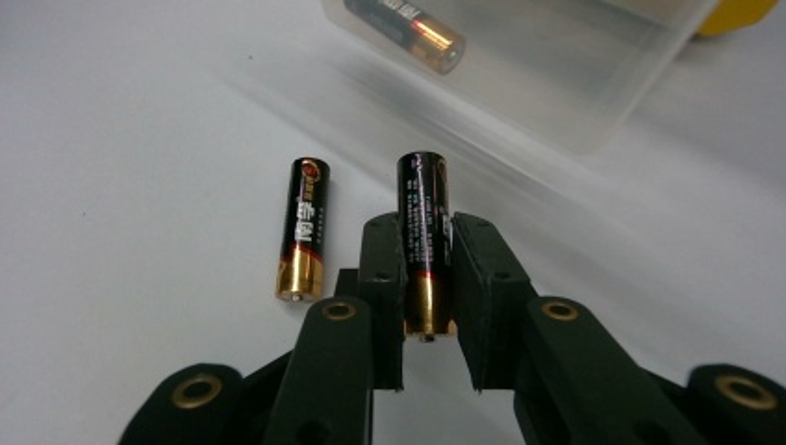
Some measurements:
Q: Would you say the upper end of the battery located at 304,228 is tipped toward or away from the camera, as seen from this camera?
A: Away
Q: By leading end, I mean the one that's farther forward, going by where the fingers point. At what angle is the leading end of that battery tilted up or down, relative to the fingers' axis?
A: 49 deg up
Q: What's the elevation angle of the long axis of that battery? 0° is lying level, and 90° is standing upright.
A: 2 deg
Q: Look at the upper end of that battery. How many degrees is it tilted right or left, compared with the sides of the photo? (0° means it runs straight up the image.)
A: 5 deg right
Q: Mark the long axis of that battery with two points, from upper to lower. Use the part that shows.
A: 310,157 and 298,300
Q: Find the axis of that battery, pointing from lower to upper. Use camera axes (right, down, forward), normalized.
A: (-0.01, -0.92, 0.39)
